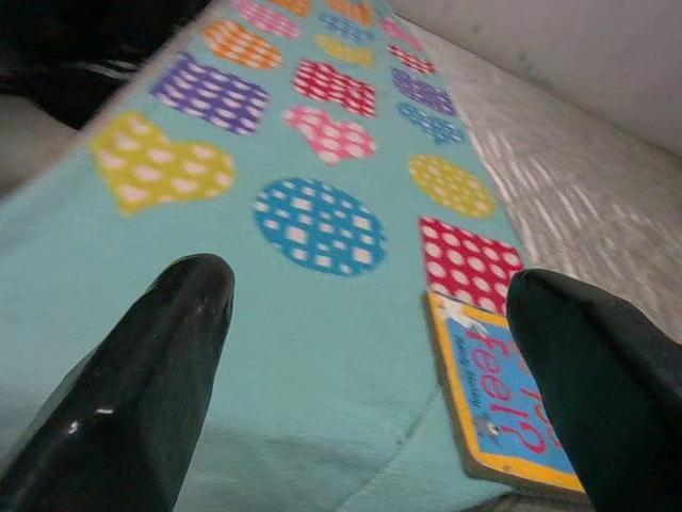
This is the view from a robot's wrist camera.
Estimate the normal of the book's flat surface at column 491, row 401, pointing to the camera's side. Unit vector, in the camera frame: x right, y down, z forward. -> x=0.43, y=-0.73, z=-0.53
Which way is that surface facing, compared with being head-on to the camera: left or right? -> Right
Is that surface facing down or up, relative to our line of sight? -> Up
